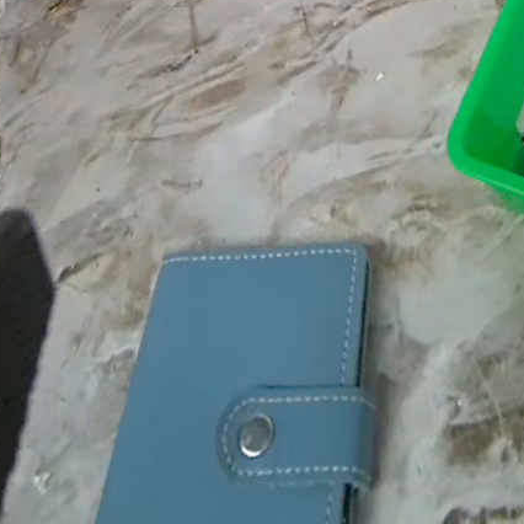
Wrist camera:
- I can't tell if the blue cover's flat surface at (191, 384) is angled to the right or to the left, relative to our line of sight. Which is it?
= To the left.
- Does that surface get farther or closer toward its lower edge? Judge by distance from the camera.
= Closer.
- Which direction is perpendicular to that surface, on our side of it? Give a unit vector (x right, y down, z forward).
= [-0.37, -0.49, -0.78]
